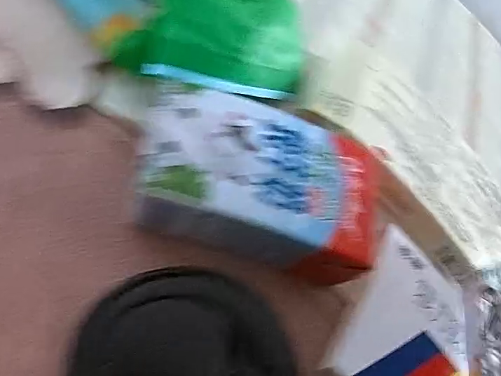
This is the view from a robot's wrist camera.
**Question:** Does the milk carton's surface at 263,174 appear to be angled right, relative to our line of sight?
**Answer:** yes

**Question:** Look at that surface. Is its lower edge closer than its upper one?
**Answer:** yes

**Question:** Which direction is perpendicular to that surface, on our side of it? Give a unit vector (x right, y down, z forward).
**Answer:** [0.37, -0.41, -0.83]

